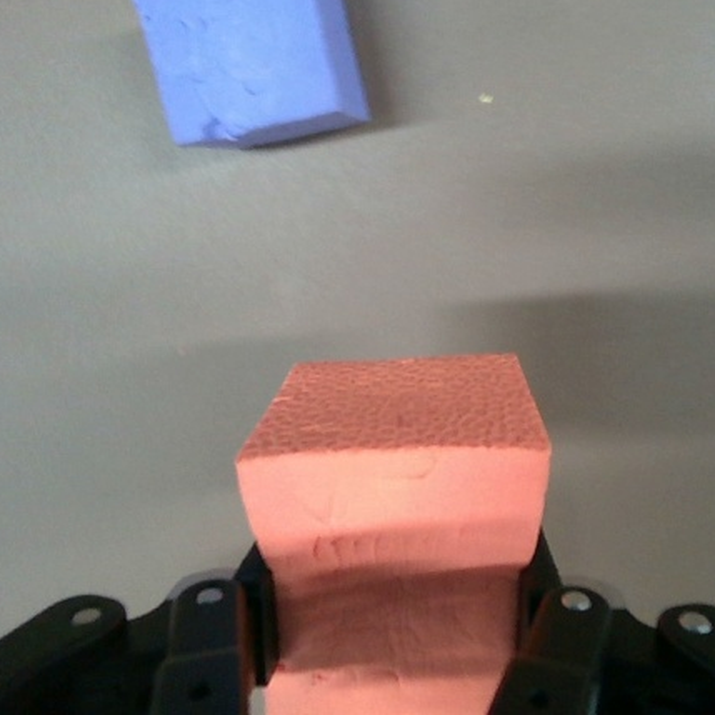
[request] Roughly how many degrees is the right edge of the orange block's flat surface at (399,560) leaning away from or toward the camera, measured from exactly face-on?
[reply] 2 deg toward the camera
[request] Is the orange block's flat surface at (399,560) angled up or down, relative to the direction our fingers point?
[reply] Down
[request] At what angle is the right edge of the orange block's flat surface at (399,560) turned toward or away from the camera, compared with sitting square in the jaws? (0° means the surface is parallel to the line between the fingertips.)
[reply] 2 deg away from the camera
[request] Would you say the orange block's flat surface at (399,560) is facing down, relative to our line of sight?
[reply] Yes
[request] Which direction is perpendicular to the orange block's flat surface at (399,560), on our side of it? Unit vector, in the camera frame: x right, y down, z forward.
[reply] (-0.10, 0.35, -0.93)
